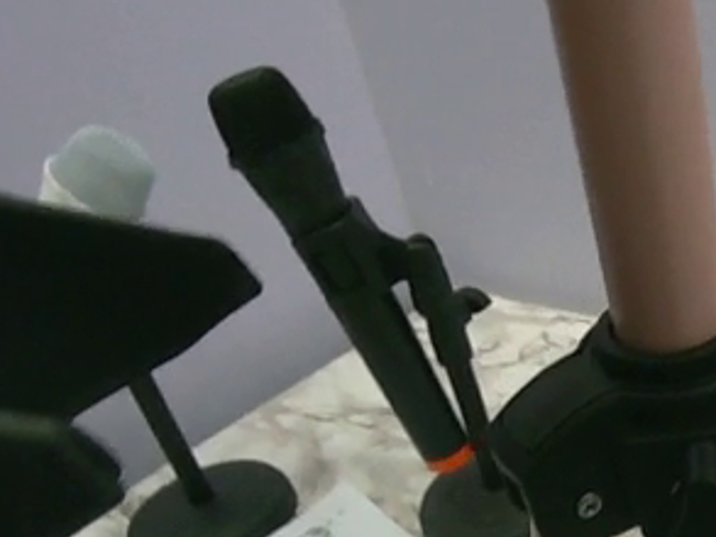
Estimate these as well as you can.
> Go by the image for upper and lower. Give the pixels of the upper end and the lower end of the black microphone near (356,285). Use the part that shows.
(240,73) and (456,468)
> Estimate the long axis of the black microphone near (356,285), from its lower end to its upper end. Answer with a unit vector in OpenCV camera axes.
x=-0.41, y=-0.84, z=-0.35
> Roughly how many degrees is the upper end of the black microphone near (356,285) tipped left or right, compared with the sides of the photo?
29 degrees left
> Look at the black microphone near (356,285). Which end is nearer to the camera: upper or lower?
Upper
